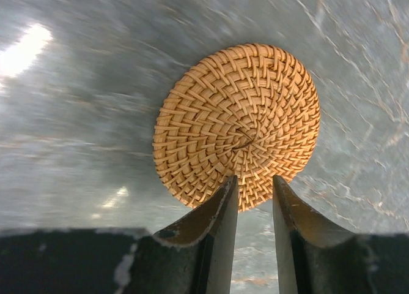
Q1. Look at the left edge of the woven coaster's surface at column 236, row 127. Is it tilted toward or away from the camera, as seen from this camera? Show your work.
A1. Normal (right, down, forward): x=0.28, y=0.35, z=-0.90
Result: toward

